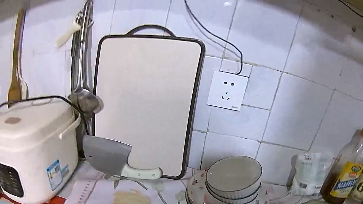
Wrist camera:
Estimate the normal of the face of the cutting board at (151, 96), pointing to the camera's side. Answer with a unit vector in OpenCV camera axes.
x=-0.17, y=0.16, z=-0.97
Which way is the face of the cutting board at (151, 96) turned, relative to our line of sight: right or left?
Left.
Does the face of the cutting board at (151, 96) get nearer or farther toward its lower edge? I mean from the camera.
Farther.
